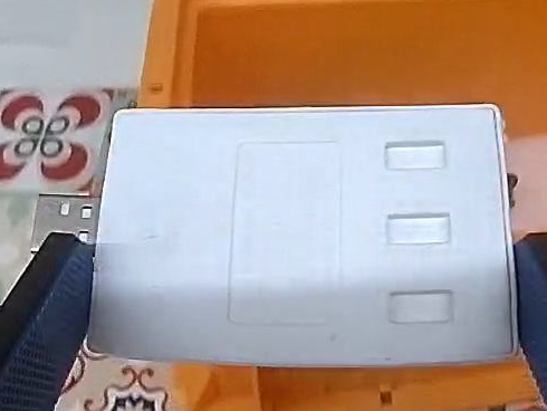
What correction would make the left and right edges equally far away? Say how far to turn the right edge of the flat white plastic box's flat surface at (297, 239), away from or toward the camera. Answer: Turn it away from the camera by 4°
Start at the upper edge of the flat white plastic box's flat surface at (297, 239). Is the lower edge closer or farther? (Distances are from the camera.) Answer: Closer
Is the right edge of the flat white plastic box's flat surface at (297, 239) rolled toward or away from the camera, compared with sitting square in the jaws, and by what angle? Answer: Toward the camera by 4°
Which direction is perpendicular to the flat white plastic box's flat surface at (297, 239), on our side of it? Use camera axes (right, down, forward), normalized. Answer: [-0.09, -0.27, -0.96]
